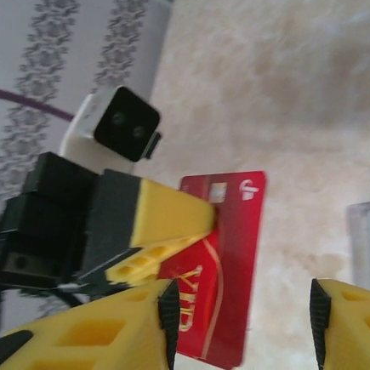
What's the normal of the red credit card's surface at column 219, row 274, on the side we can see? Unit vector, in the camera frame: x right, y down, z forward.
(-0.62, -0.35, -0.70)

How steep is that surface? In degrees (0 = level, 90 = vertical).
20 deg

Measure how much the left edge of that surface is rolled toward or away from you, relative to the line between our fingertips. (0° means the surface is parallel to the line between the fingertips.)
30 deg away from me

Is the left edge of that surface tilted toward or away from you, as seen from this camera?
away from me

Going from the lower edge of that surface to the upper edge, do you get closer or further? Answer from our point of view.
further

